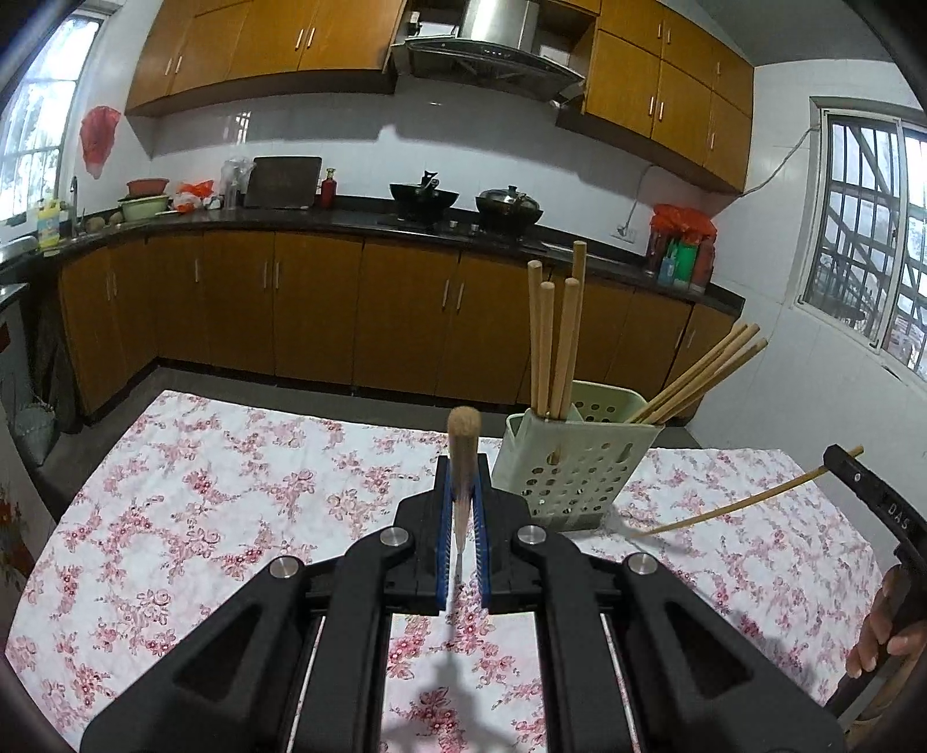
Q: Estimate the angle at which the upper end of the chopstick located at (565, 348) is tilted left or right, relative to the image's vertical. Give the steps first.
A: Ends: upper (574, 277); lower (554, 418)
Result: Right by 8°
